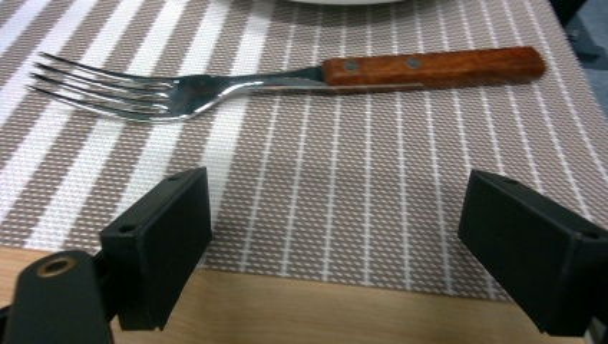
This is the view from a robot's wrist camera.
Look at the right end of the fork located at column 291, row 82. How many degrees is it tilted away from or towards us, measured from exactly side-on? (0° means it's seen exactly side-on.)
1° away from us
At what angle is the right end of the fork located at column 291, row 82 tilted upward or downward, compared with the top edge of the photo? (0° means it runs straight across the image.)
5° upward
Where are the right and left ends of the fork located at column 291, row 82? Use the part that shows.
column 544, row 59 and column 34, row 106
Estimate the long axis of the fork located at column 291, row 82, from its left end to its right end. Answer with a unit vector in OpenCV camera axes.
(0.99, -0.10, 0.02)
